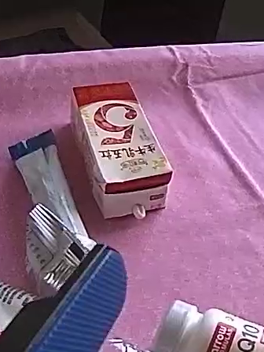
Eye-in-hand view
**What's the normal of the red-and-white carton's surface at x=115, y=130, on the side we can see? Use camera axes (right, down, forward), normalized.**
x=0.10, y=-0.70, z=-0.70

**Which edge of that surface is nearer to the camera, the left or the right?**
left

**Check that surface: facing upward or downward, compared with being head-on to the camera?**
up

